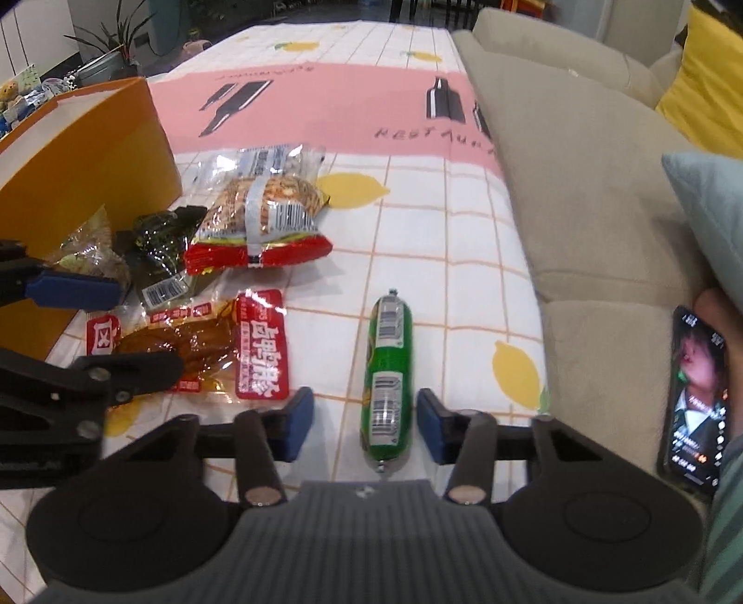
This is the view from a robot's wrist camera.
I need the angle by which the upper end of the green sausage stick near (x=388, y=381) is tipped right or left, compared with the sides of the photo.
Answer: 3° right
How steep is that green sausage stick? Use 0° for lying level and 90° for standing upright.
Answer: 1°
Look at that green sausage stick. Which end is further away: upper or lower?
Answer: upper
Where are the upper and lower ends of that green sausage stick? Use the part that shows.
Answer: (x=393, y=289) and (x=382, y=472)
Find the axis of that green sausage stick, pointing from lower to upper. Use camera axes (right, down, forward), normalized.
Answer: x=0.07, y=-0.83, z=0.55
